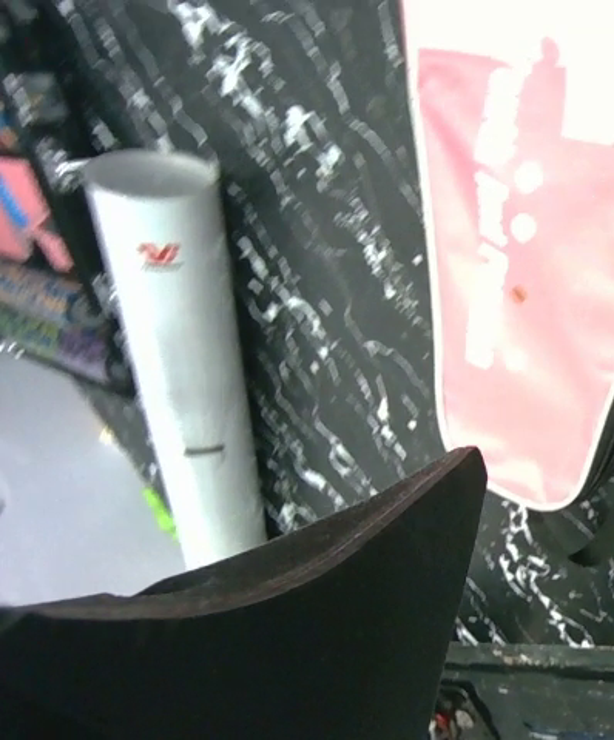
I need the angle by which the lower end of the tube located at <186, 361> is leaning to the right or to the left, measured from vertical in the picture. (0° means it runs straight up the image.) Right by 12 degrees
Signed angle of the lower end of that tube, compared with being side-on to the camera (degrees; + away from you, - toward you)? 39
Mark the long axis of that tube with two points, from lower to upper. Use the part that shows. <227, 558> and <143, 150>
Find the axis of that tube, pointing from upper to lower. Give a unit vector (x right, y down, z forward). x=0.05, y=0.79, z=0.62
